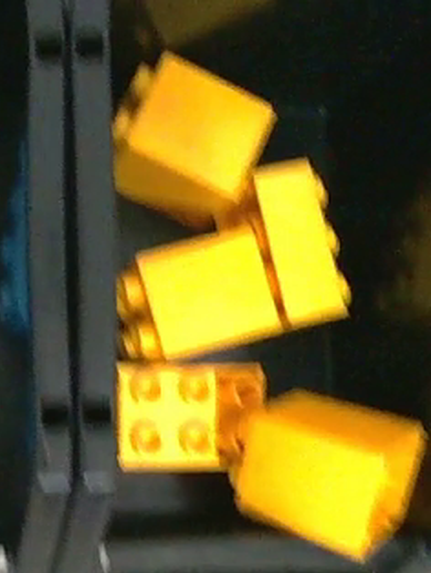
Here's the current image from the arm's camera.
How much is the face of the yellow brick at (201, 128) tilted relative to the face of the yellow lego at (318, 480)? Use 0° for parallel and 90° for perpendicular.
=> 59°
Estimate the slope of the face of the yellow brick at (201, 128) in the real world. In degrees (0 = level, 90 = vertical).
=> 1°
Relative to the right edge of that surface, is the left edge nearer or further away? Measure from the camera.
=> nearer
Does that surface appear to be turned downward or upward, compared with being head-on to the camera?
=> up
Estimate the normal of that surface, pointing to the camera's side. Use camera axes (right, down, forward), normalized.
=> x=0.37, y=-0.19, z=-0.91
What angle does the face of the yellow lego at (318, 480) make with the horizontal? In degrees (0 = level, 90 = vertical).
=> 59°
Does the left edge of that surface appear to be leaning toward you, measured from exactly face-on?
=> no
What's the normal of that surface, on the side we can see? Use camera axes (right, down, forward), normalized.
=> x=-0.59, y=-0.01, z=-0.81
